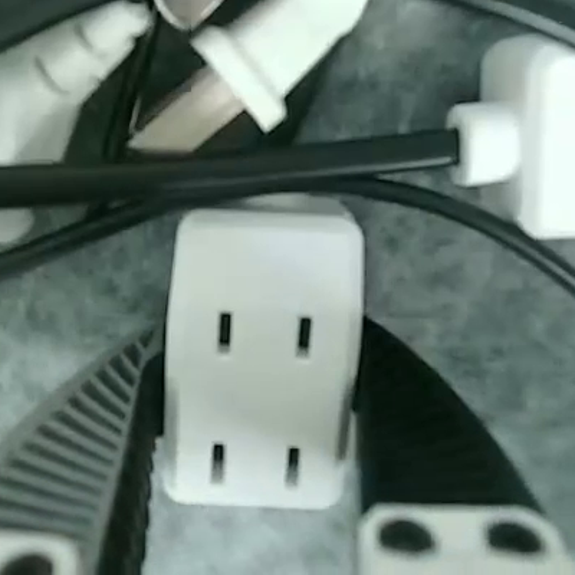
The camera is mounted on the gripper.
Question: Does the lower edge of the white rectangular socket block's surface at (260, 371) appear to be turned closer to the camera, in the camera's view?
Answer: no

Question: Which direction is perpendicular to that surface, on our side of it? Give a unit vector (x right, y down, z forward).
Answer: (0.03, 0.29, -0.96)

